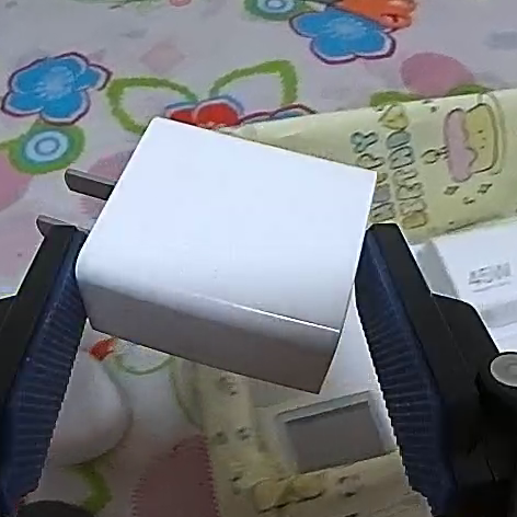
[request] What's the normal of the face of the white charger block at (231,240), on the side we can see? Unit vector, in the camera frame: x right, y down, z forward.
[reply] x=0.06, y=-0.49, z=-0.87
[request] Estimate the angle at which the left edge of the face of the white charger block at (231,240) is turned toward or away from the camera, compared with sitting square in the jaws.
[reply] toward by 1 deg
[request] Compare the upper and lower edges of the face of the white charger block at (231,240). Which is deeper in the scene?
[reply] upper
